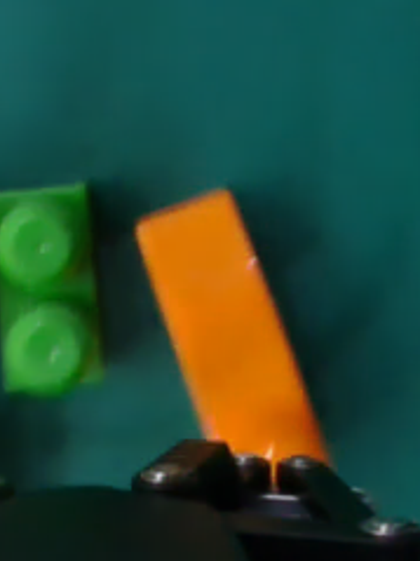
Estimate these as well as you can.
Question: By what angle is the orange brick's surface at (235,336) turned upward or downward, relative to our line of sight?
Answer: Upward by 3°.

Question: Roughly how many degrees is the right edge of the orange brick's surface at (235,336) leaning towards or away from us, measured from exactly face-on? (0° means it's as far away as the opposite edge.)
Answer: Away from us by 1°.

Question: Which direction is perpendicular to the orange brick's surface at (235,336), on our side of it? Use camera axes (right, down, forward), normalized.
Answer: x=0.00, y=-0.11, z=-0.99

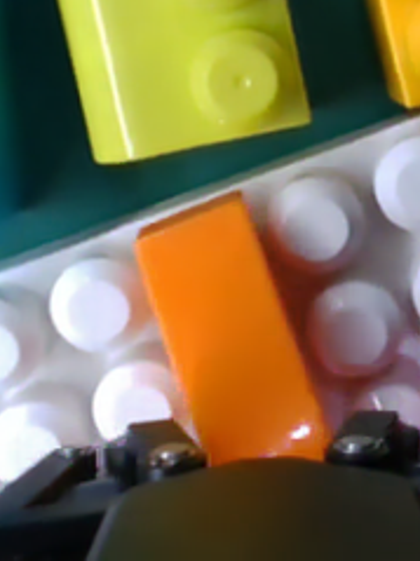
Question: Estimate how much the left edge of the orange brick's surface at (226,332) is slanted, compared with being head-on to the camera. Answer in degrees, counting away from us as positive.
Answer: 6

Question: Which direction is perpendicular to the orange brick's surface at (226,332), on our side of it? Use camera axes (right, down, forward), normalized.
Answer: x=-0.13, y=0.10, z=-0.99

